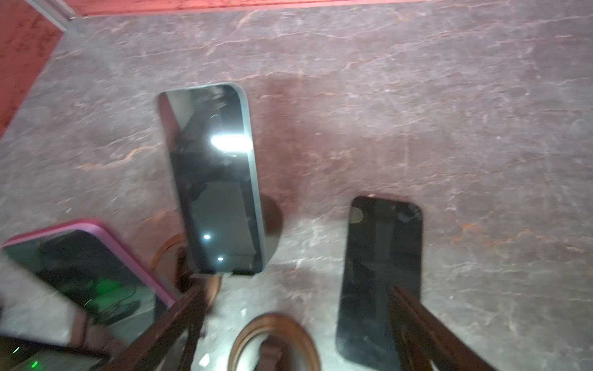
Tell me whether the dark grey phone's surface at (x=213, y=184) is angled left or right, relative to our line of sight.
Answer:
Left
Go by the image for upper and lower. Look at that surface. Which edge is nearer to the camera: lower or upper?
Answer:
Upper
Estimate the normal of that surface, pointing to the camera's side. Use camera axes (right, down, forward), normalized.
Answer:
x=-0.12, y=0.31, z=-0.94
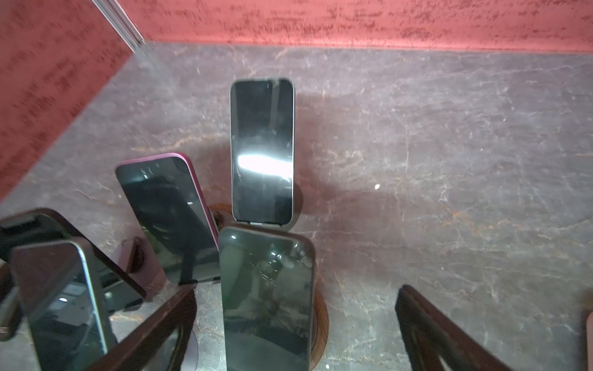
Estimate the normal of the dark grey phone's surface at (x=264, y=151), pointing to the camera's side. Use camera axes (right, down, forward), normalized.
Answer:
x=-0.16, y=0.14, z=-0.98
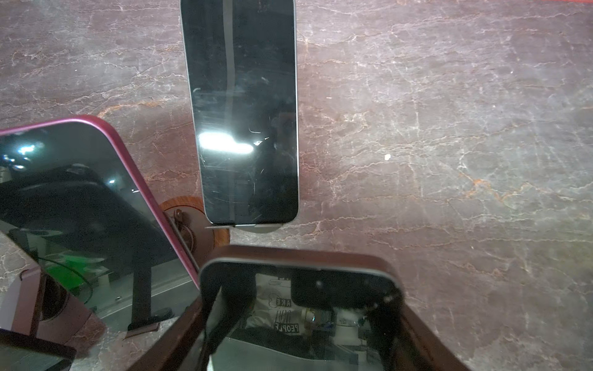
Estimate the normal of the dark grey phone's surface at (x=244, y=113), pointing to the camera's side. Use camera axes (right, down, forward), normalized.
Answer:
x=0.04, y=0.26, z=-0.97
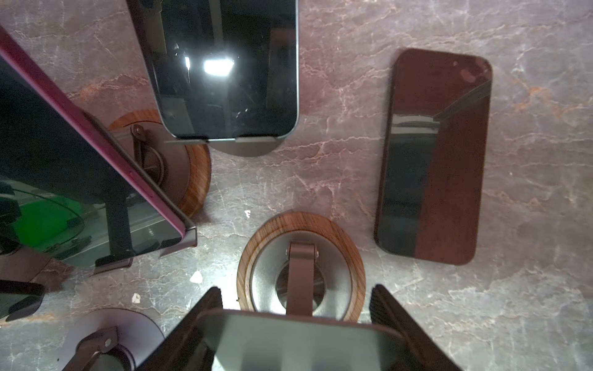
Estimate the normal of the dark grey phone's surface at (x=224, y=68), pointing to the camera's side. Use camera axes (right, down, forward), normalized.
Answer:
x=0.05, y=0.51, z=-0.86
